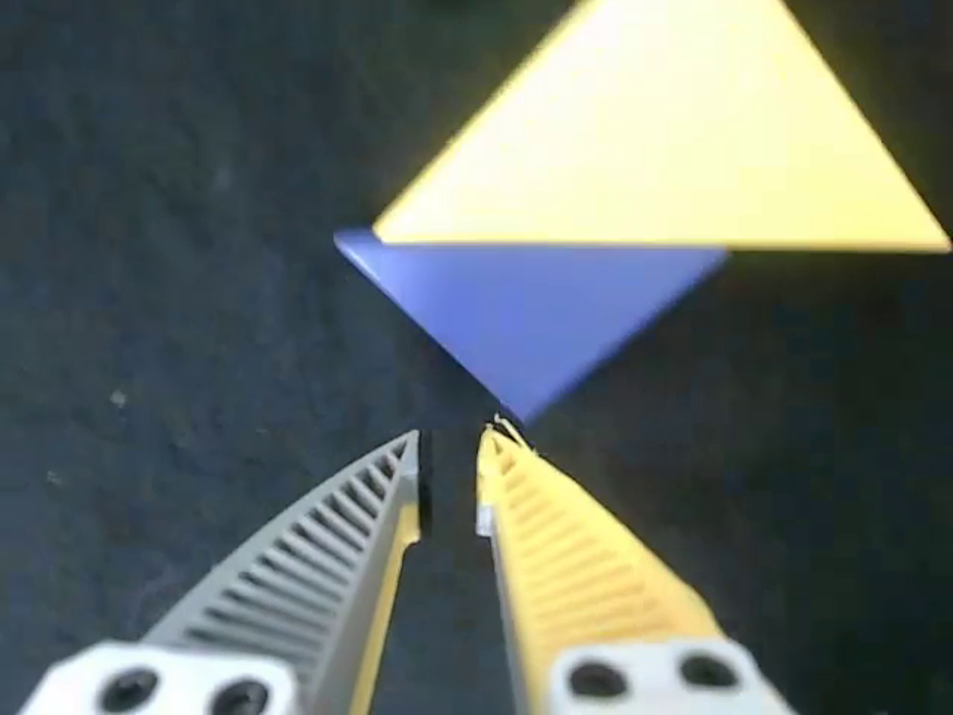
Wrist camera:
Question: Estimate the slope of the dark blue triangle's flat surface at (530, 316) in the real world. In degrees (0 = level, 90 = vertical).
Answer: 0°

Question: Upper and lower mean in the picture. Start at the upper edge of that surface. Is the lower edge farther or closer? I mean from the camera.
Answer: Farther

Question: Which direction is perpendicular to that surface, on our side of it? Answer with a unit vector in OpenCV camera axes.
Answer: [0.01, 0.38, -0.92]

